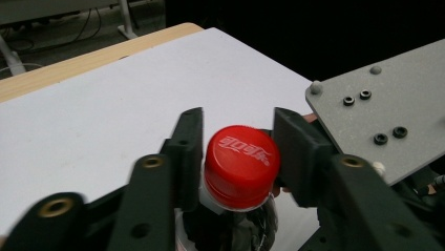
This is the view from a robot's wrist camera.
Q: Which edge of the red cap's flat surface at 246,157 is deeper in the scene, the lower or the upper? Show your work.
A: Normal (right, down, forward): [0.09, -0.67, -0.73]
Result: upper
